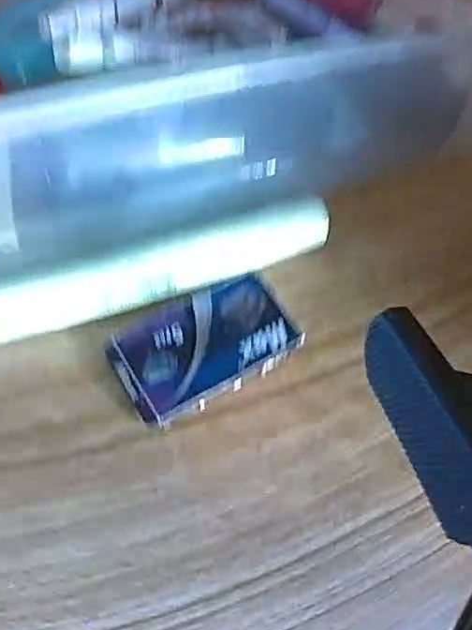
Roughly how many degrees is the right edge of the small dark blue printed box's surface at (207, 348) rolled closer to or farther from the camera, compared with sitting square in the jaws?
farther from the camera by 4°
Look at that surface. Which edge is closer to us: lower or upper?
the lower edge
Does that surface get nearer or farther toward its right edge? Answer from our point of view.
farther
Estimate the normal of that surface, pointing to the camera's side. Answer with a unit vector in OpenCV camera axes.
x=0.19, y=-0.38, z=-0.90
